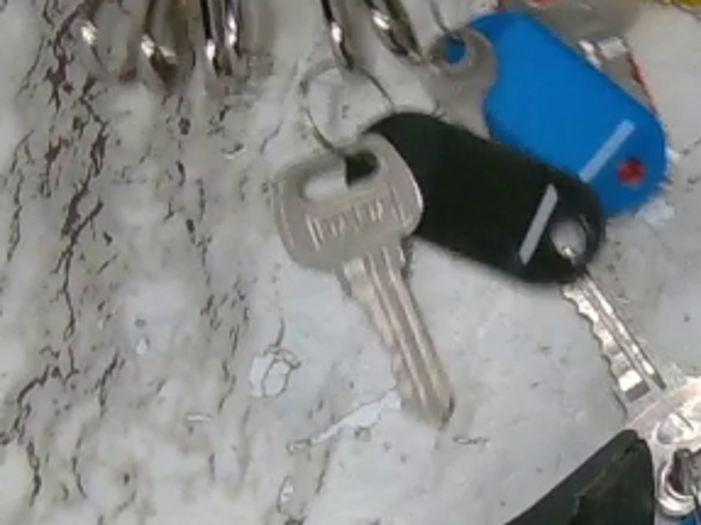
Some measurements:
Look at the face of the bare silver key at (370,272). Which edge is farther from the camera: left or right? left
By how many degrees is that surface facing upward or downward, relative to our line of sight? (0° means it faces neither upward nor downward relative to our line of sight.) up by 18°
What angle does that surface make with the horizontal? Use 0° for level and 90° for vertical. 2°
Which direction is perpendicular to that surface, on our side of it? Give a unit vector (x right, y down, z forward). [-0.25, -0.31, -0.92]
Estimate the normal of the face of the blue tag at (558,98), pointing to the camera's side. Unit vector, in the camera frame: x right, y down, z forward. [-0.50, -0.23, -0.84]
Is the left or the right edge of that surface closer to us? right
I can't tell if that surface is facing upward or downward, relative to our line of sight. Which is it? up
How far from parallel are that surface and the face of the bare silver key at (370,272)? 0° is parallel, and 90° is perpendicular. 15°
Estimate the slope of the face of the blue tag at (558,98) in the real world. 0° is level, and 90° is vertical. 18°
